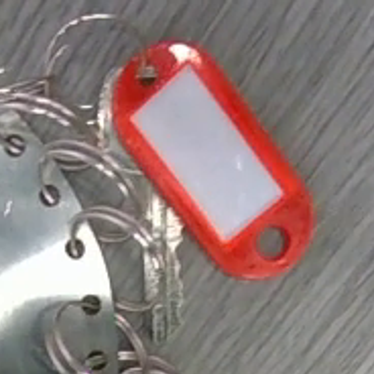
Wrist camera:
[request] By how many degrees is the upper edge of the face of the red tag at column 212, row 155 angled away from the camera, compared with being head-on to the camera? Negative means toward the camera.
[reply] 4
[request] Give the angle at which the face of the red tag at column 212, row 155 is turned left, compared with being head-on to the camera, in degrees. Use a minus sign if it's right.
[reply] 0
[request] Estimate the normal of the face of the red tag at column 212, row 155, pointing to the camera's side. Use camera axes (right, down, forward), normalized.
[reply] (-0.02, -0.03, -1.00)
